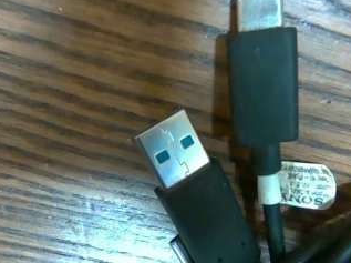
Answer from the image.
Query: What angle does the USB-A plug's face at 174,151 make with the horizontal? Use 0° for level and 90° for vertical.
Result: 19°.
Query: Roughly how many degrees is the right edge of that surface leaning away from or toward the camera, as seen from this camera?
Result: Away by 3°.
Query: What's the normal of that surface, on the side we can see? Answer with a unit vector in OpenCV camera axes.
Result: (0.06, -0.01, -1.00)
